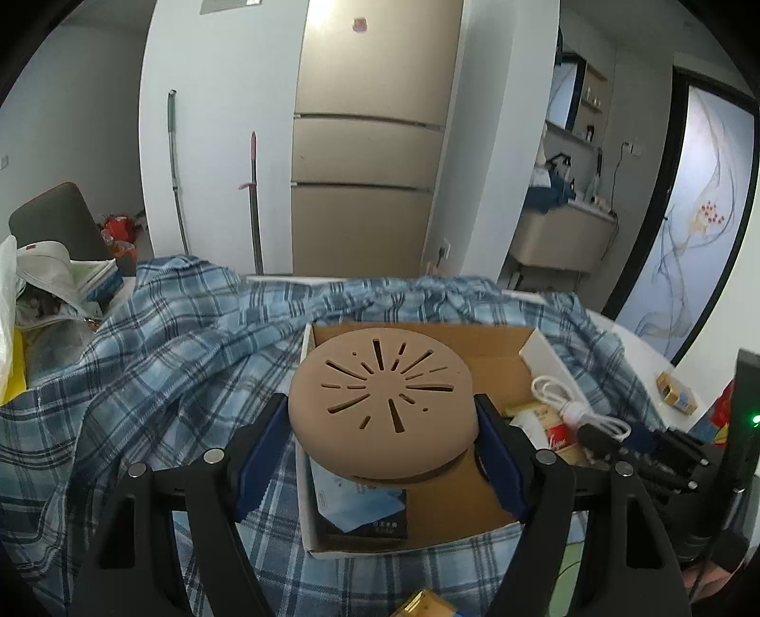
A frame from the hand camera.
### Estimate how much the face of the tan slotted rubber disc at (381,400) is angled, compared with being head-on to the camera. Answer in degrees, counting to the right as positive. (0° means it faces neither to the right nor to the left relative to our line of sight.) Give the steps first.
Normal (right, down, forward): [0.01, -0.83, -0.56]
Result: 1

